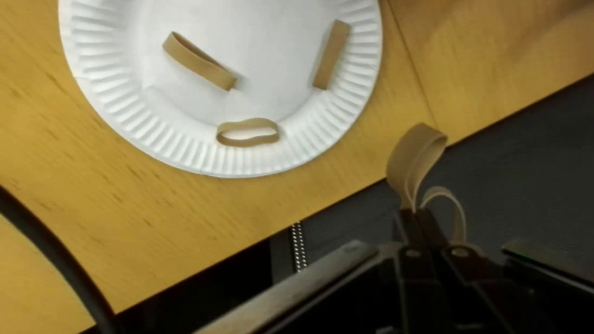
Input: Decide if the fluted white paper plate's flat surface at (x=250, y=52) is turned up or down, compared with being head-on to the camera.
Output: Down.
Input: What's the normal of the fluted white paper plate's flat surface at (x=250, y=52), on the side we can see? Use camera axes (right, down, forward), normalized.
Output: [0.08, 0.57, -0.82]
